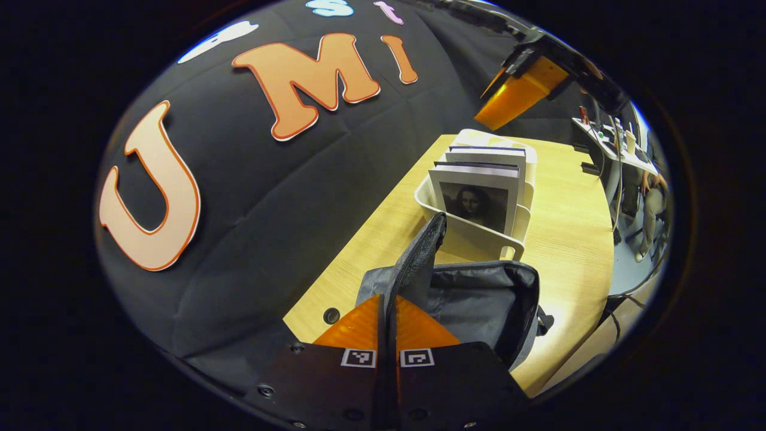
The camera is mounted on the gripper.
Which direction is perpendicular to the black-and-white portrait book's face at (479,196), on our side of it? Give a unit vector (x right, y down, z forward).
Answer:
x=-0.59, y=0.69, z=-0.42
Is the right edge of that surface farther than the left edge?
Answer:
No
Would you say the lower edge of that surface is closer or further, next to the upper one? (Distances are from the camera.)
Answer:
Further
